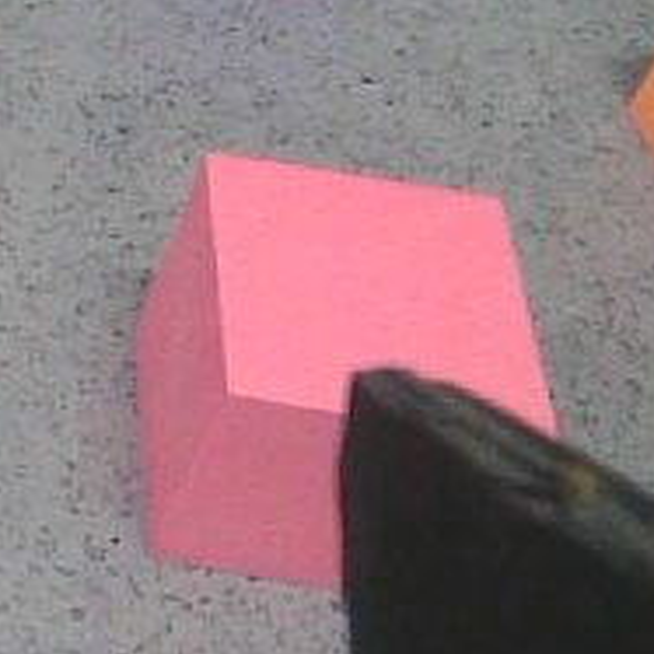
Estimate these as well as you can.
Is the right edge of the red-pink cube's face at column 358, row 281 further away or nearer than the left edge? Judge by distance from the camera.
Further away.

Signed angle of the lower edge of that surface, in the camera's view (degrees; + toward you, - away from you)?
40

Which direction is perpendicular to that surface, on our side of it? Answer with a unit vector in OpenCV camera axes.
[0.31, -0.59, -0.74]

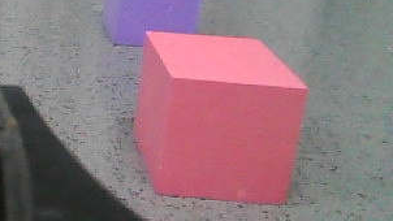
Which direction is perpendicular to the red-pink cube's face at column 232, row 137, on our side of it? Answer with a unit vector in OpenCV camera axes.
[0.21, 0.45, -0.87]

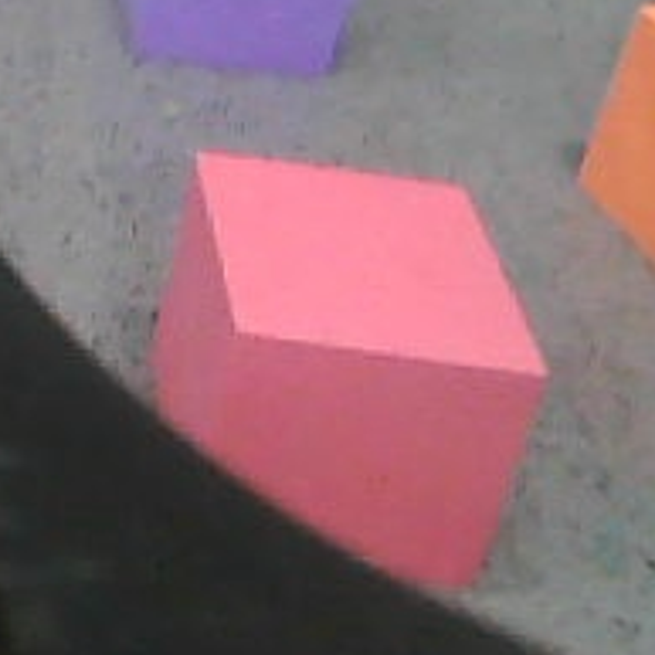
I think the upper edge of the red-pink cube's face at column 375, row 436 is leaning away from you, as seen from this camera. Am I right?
No.

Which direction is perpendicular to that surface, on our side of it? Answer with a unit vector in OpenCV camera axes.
[0.13, 0.67, -0.73]

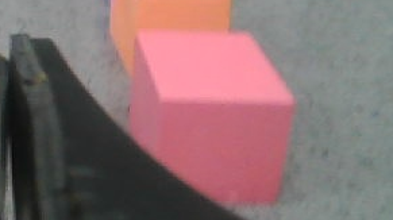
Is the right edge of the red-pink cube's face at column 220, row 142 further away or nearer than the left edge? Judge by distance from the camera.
Further away.

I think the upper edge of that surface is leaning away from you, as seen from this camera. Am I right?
No.

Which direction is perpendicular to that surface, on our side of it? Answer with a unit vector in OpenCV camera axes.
[0.21, 0.60, -0.77]

